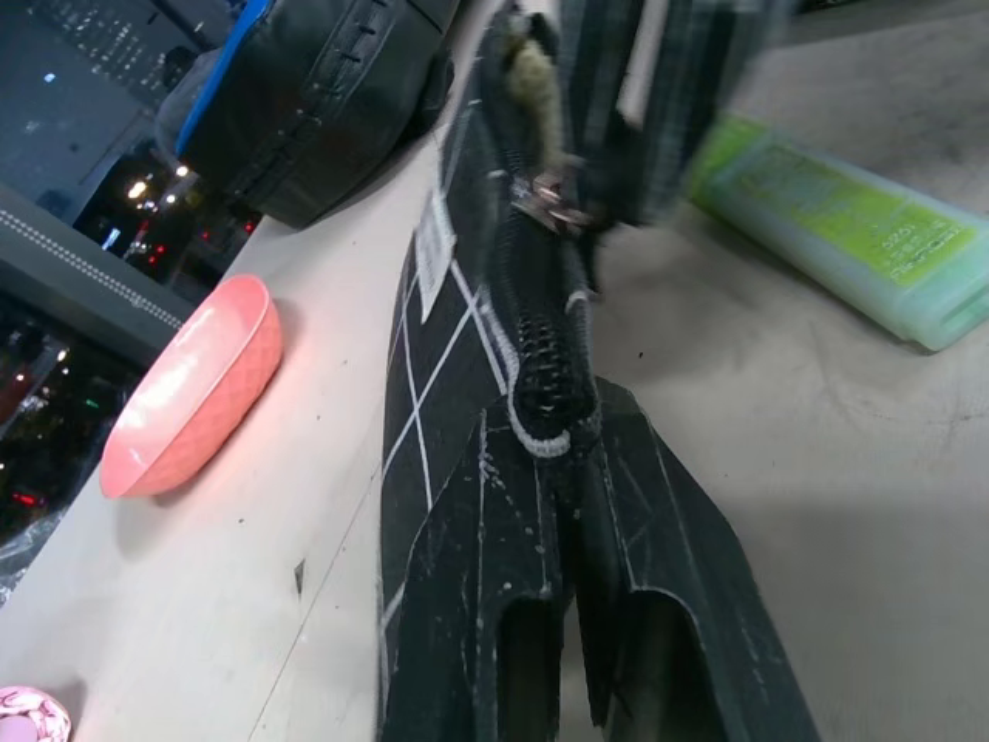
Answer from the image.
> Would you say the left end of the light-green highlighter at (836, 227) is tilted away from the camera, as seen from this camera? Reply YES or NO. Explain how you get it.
Ends: left (705, 146); right (987, 319)
Axis, right to left (right, down, forward): (-0.21, -0.58, 0.79)
Result: YES
